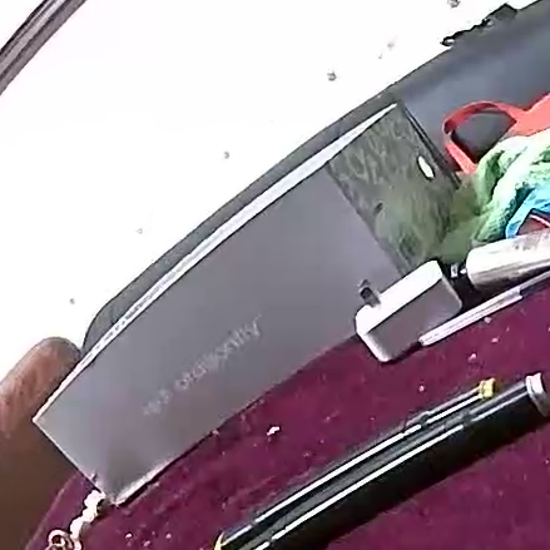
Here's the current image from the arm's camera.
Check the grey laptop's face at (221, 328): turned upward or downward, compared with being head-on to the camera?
Downward.
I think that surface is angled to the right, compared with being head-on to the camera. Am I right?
No.
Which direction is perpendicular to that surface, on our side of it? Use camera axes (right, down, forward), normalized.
(-0.28, 0.42, -0.87)
